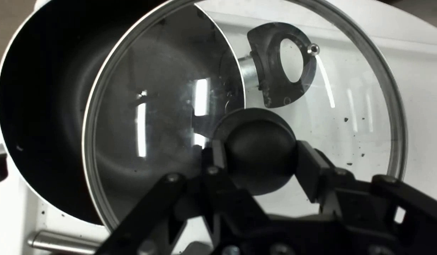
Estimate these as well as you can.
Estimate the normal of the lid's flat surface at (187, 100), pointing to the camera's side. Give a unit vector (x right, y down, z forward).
[0.12, 0.06, -0.99]
